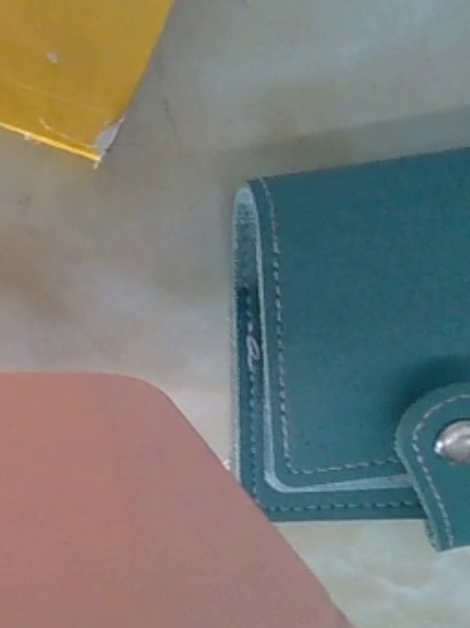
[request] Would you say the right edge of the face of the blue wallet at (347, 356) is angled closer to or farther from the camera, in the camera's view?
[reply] Farther from the camera
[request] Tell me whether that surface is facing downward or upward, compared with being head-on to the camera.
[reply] Downward
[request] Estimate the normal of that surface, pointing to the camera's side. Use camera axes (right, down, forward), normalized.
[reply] x=0.22, y=0.22, z=-0.95
